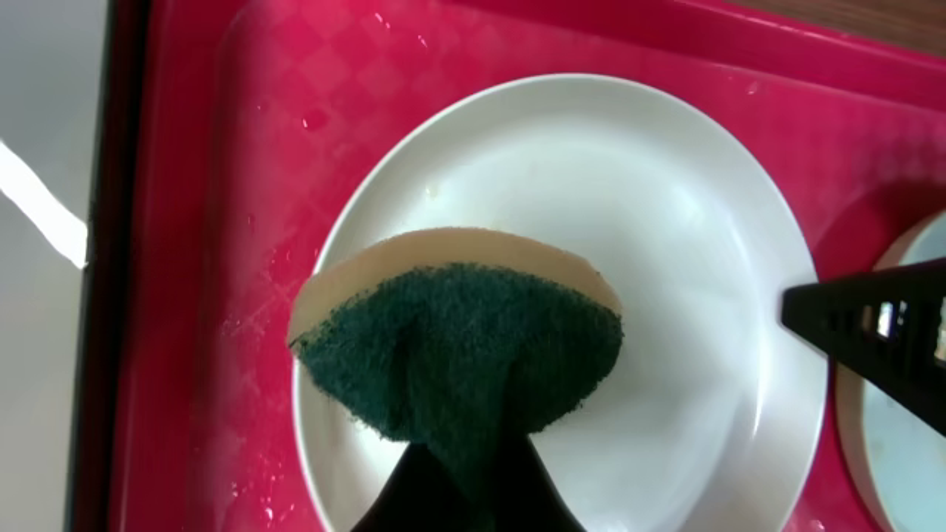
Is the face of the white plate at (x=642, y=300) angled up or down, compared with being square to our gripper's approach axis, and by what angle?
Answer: 26 degrees up
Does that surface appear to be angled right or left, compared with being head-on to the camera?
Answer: right
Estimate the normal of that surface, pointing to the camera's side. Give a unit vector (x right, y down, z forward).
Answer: x=0.26, y=-0.01, z=-0.97
